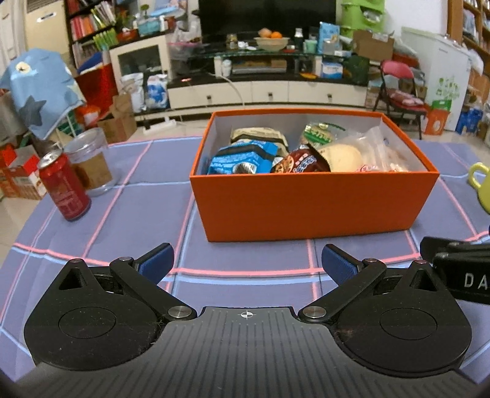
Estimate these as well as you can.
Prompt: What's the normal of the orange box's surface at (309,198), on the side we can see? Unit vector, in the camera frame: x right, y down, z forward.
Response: x=-0.02, y=0.69, z=-0.73

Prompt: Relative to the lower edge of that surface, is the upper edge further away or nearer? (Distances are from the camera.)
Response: Nearer

